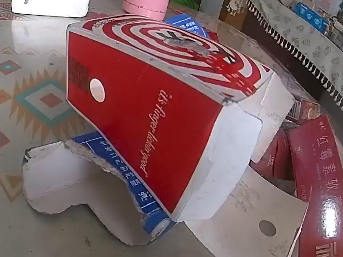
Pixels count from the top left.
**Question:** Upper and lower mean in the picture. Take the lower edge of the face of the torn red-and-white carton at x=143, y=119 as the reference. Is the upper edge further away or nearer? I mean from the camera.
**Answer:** nearer

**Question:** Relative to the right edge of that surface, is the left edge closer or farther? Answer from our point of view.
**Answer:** farther

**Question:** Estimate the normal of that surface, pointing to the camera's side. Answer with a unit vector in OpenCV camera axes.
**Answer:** x=-0.61, y=0.26, z=-0.75

